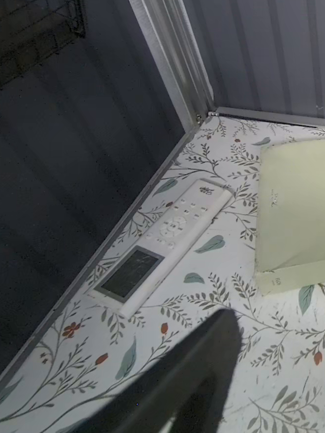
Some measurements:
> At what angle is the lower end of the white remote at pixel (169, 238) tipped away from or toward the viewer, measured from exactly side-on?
17° toward.
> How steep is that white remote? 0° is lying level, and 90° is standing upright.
1°.
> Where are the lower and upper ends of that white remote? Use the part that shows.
(108, 308) and (218, 181)
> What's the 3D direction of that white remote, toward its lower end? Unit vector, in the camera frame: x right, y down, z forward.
x=-0.61, y=0.73, z=-0.32
